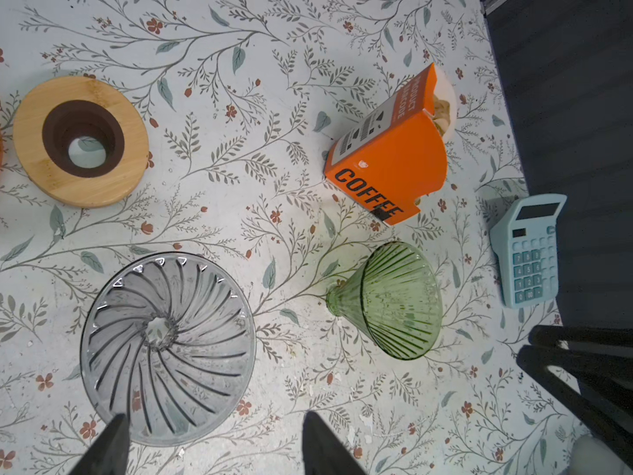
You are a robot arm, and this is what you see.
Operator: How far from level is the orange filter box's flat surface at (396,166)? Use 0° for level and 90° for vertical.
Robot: 86 deg
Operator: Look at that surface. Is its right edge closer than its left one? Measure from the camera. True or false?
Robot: True
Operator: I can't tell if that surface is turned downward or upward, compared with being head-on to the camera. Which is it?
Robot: Down
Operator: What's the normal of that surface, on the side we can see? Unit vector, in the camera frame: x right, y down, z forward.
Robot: x=-0.28, y=0.82, z=-0.50
